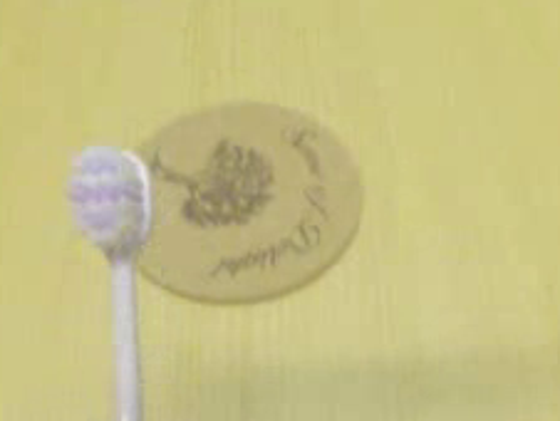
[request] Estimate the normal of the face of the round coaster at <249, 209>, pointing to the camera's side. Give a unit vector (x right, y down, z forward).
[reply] (-0.04, -0.57, -0.82)
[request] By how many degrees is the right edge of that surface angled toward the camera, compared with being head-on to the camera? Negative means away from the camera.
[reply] 5
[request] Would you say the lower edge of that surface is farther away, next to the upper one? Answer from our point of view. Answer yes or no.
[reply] no
